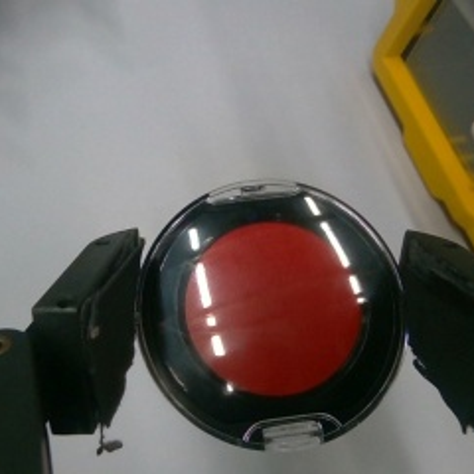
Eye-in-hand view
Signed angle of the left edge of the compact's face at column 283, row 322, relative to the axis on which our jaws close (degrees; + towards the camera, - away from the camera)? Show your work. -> Normal (right, down, forward): [0.03, -0.36, -0.93]
Line between the fingertips: [1.00, 0.01, 0.03]
Result: 0
